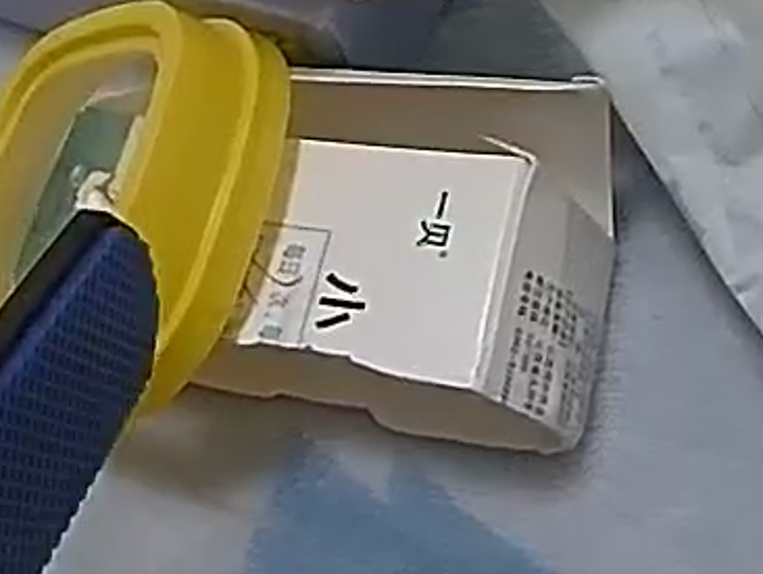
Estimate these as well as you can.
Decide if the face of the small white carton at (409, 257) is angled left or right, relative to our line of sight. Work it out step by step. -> Normal (right, down, forward): (-0.31, -0.37, -0.88)
Result: left
